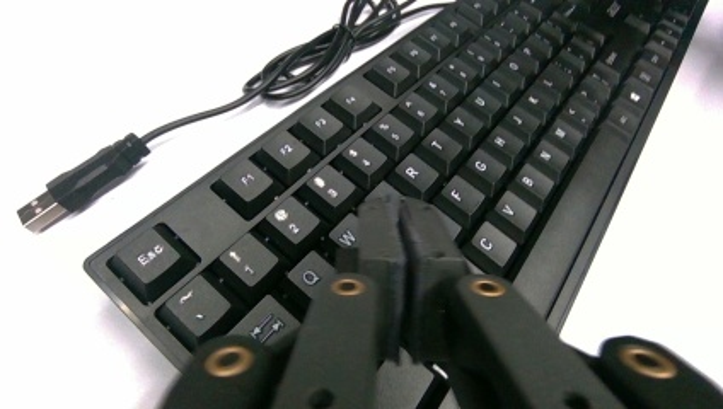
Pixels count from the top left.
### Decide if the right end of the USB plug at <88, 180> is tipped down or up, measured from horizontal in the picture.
up

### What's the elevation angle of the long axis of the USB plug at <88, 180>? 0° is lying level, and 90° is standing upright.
5 deg

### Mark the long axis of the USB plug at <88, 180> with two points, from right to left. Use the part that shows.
<144, 142> and <24, 225>

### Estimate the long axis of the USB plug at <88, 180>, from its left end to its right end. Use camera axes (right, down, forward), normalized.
(0.62, -0.66, 0.42)

